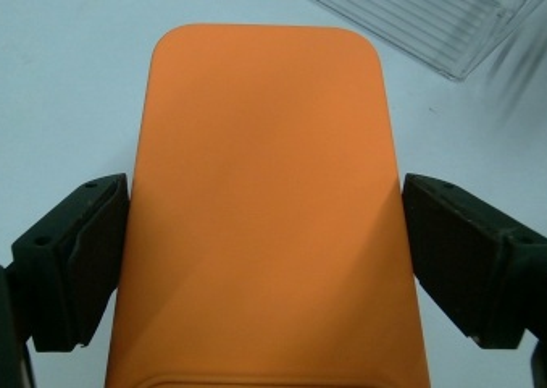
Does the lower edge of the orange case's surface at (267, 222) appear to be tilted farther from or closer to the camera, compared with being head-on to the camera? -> closer to the camera
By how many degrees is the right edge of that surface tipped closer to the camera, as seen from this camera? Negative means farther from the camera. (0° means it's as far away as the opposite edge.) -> -6
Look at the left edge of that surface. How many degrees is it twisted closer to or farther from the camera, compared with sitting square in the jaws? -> 2 degrees closer to the camera
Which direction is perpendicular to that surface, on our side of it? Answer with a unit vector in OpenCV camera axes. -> x=0.12, y=-0.36, z=-0.93
